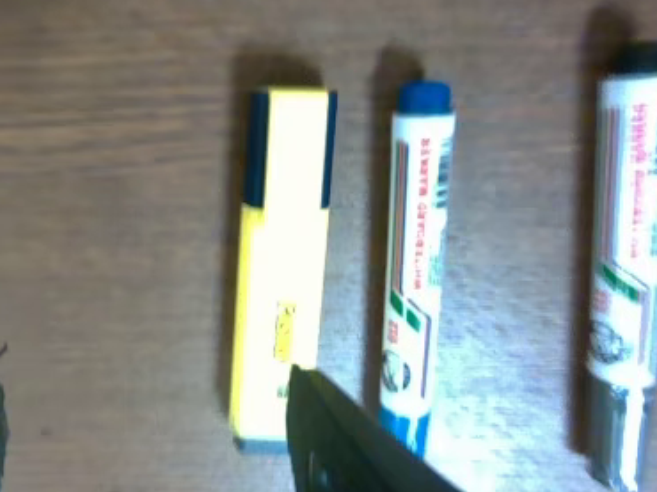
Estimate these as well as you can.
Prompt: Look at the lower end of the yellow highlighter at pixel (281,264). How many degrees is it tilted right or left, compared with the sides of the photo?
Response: Left by 6 degrees

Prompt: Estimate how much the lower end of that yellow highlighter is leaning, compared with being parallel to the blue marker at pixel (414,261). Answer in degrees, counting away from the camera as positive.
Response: 0

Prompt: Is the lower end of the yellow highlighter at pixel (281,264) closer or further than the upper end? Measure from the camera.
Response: Further

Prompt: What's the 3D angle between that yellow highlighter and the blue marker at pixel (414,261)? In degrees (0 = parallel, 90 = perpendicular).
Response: 5 degrees

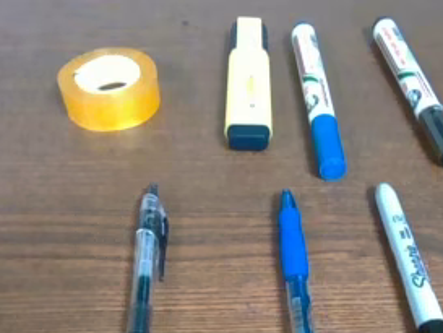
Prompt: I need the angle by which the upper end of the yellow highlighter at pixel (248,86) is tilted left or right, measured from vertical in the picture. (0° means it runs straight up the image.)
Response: Left by 1 degree

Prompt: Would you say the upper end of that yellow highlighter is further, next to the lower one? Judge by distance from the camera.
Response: Yes

